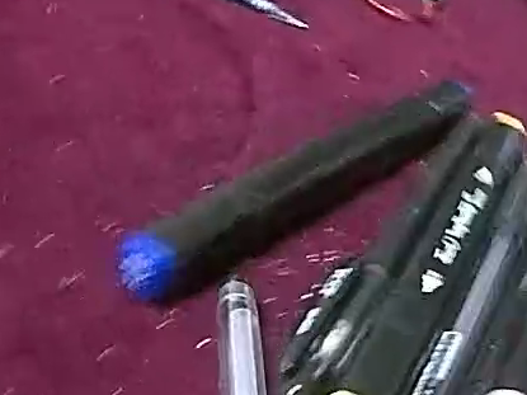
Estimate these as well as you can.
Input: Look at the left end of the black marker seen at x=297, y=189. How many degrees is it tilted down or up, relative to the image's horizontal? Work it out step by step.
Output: Ends: left x=128, y=291; right x=469, y=94
Result: Down by 30 degrees.
